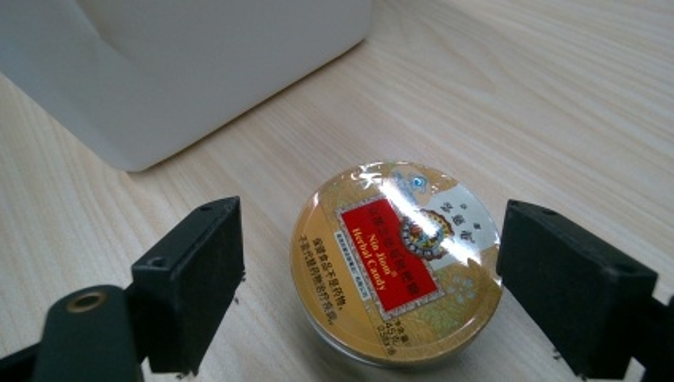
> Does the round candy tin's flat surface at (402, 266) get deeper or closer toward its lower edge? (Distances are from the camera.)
Closer
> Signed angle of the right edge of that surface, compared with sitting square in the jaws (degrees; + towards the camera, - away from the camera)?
5
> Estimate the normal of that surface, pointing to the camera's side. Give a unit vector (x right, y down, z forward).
x=-0.07, y=-0.52, z=-0.85
